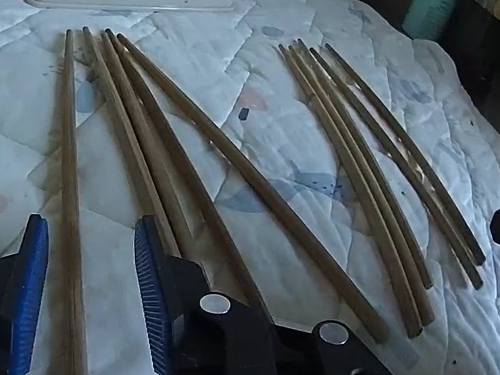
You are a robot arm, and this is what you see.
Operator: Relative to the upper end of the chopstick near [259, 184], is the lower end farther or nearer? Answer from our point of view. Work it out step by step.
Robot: Ends: lower [385, 341]; upper [118, 35]
Axis, upper to lower (right, down, forward): (0.64, 0.71, -0.29)
Result: nearer
